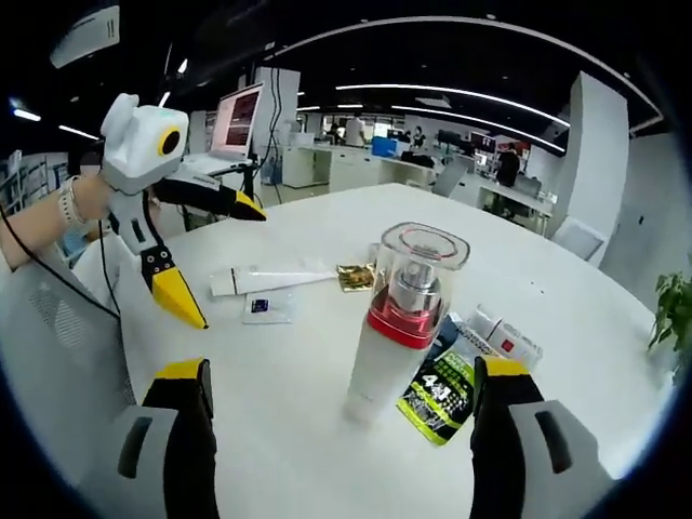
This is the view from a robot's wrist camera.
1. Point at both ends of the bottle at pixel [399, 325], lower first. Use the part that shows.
[360, 421] and [428, 226]
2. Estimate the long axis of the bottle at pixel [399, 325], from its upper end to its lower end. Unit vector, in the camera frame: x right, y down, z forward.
[-0.13, 0.90, 0.41]
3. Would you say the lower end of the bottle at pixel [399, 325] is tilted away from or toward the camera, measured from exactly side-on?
Away.
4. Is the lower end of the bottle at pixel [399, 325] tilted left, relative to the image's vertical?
Yes.
